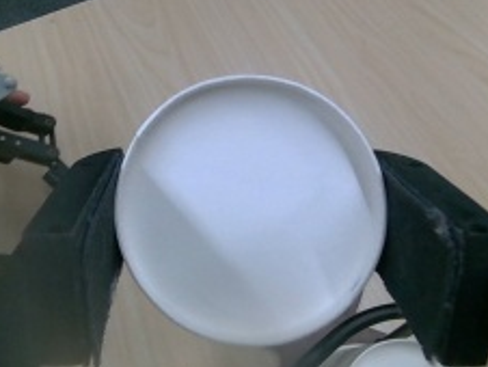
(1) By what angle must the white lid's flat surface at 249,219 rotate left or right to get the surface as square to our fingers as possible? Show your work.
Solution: Normal (right, down, forward): [0.08, -0.11, -0.99]
Fingers: [-0.08, -0.37, 0.93]
Result: turn it 1° right
